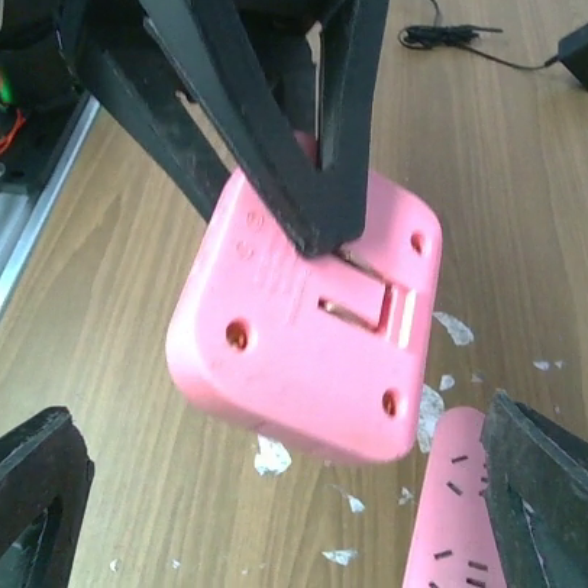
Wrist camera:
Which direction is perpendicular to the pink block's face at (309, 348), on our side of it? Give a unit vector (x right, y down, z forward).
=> (0.49, -0.27, -0.83)
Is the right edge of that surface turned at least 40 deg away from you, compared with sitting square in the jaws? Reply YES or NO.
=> NO
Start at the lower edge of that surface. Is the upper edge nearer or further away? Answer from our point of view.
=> Further away
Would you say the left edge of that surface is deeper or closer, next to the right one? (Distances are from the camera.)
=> Closer
